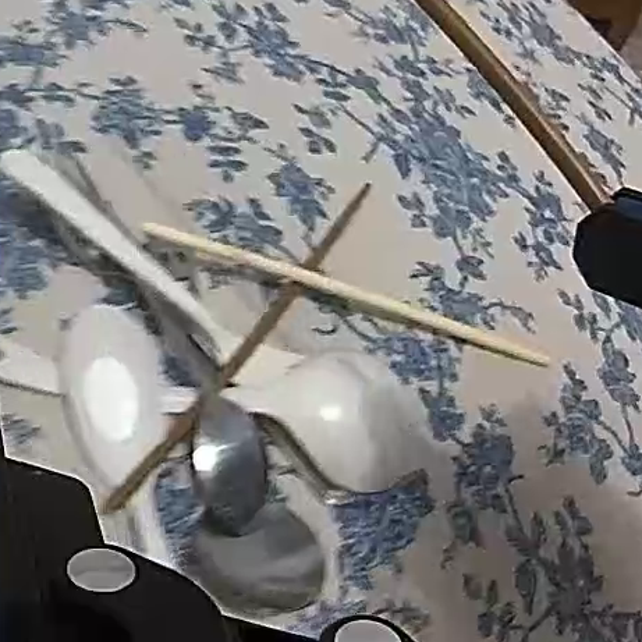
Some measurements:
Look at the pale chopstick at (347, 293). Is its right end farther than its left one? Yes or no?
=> Yes
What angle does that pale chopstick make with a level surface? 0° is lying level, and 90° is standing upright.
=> 6 degrees
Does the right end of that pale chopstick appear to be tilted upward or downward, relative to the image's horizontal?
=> Down
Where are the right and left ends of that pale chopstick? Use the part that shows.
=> (551, 362) and (140, 224)
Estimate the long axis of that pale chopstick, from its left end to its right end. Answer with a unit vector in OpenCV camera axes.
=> x=0.89, y=0.29, z=0.35
